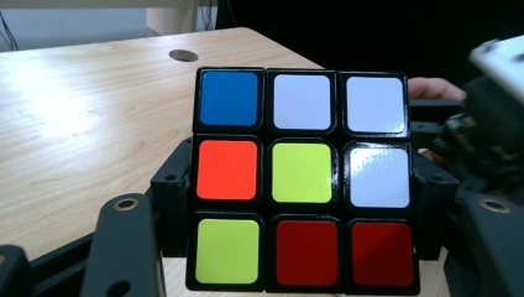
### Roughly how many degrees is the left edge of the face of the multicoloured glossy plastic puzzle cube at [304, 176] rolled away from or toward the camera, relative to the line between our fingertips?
3° away.

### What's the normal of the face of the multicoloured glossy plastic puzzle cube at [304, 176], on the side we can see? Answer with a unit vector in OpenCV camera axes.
x=-0.05, y=-0.18, z=-0.98

